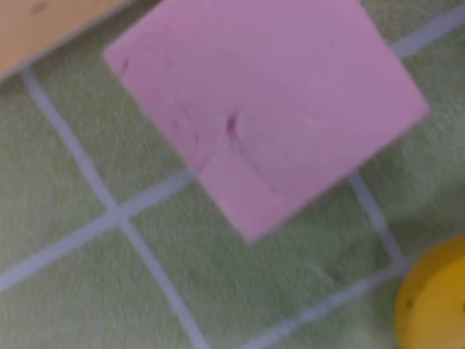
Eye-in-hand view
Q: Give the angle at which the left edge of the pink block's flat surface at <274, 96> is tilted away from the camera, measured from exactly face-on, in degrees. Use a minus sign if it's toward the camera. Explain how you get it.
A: Normal (right, down, forward): [-0.14, 0.11, -0.98]
Result: 4
